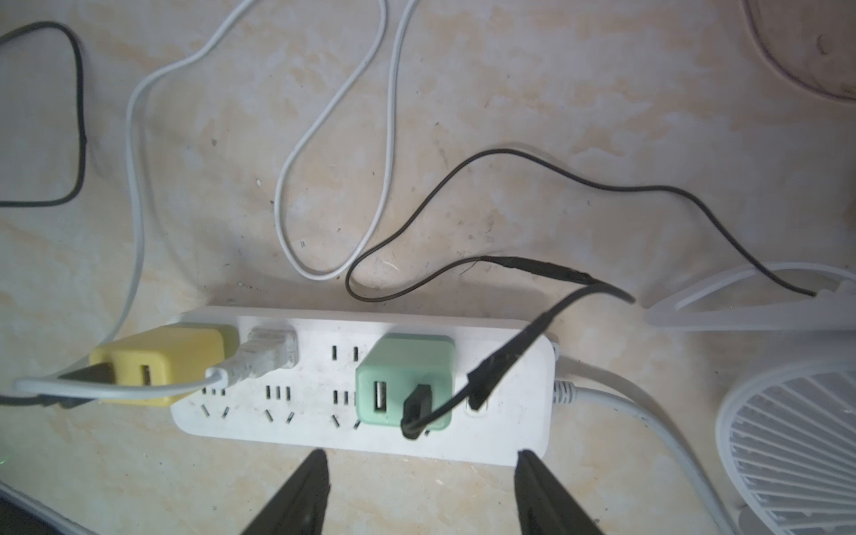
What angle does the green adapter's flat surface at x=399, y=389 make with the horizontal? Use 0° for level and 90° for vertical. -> 8 degrees
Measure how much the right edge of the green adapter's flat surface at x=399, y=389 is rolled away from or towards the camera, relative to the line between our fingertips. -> 2 degrees towards
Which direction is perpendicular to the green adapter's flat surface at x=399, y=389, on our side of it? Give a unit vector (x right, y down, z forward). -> x=-0.02, y=0.00, z=-1.00
